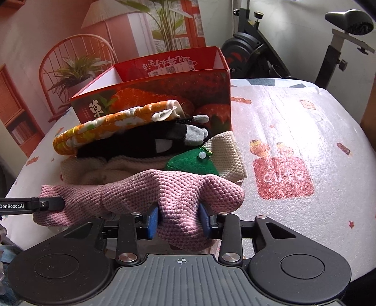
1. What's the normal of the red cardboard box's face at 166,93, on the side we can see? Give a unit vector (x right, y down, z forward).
[-0.10, 0.69, -0.71]
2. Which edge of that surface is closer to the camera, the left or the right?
The right edge.
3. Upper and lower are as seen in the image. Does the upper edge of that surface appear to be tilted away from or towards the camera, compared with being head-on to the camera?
Towards the camera.
